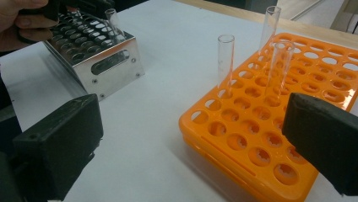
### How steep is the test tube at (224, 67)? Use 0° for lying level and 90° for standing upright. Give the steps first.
Ends: upper (226, 34); lower (223, 98)
Axis, lower to upper (right, down, forward): x=-0.15, y=-0.68, z=-0.72
Up: x=-0.09, y=-0.69, z=-0.72
Result: 87°

